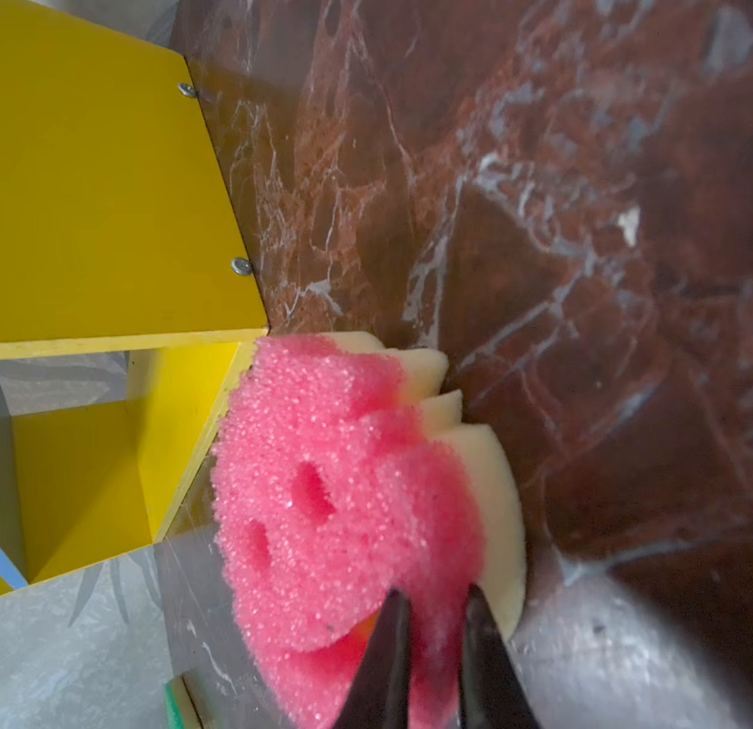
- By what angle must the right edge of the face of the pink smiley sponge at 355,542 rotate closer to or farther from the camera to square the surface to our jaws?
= Turn it farther from the camera by 39 degrees.
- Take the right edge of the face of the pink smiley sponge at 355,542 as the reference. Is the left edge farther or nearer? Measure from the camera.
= Farther.
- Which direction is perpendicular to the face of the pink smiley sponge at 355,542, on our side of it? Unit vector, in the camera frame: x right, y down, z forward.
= (-0.72, 0.06, -0.69)
